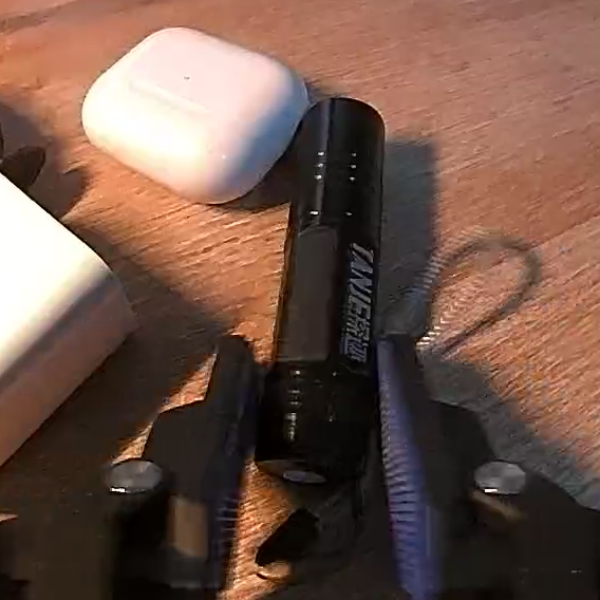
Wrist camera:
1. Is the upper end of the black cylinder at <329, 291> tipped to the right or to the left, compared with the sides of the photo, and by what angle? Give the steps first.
Ends: upper <343, 97>; lower <314, 484>
Result: right by 4°
